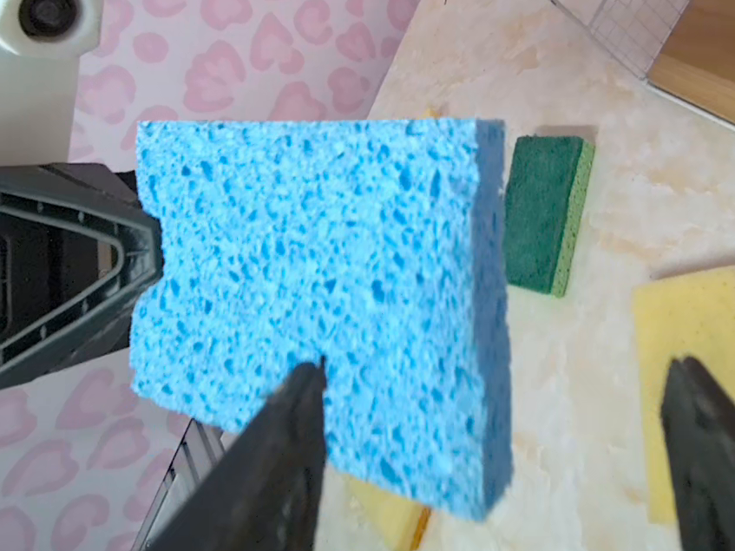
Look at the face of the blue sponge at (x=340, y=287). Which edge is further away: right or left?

Left

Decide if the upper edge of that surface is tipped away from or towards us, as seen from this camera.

Towards

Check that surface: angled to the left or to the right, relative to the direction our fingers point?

Left

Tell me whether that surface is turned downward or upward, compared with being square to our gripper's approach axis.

Up

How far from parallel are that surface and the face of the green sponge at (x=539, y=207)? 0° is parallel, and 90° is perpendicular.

31°

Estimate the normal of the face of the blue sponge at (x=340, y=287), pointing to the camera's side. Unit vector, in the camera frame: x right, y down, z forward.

x=-0.62, y=0.18, z=-0.76

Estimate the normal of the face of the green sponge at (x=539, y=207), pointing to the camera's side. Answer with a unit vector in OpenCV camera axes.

x=-0.80, y=-0.27, z=-0.54

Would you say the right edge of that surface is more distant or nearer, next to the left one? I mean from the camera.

Nearer

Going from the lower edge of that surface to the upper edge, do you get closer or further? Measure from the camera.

Further

